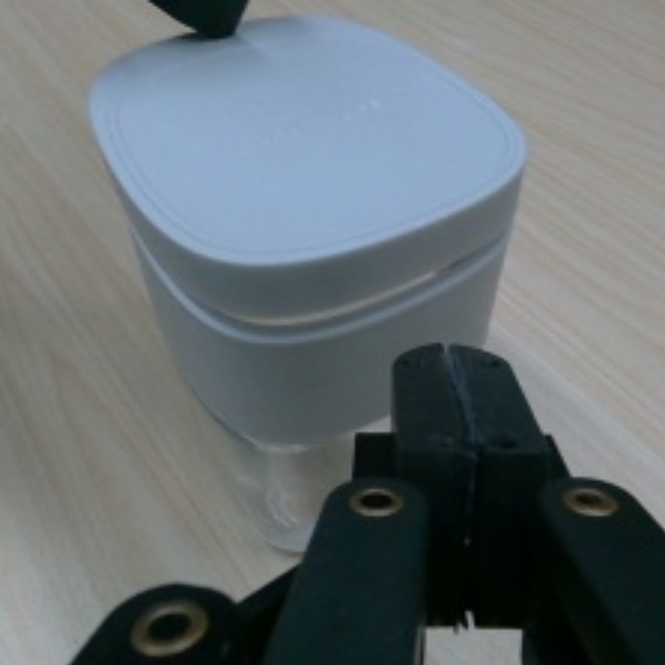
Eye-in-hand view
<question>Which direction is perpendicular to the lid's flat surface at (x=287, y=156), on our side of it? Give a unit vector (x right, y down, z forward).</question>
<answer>[-0.04, -0.65, -0.76]</answer>
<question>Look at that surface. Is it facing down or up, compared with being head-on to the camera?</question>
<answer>up</answer>
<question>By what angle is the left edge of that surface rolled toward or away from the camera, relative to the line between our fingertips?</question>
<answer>toward by 1 degree</answer>
